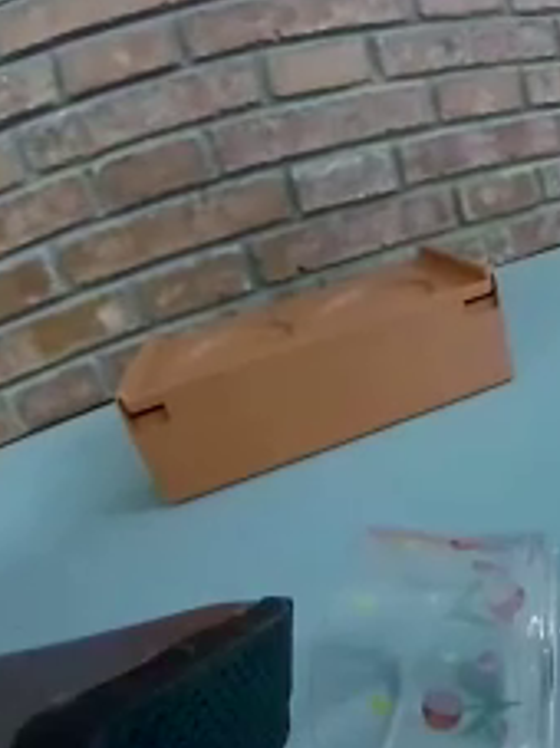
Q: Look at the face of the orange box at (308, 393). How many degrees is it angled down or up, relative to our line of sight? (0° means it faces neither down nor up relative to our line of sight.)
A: down by 21°
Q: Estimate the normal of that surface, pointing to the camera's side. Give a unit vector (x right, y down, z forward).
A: (0.05, 0.32, -0.94)
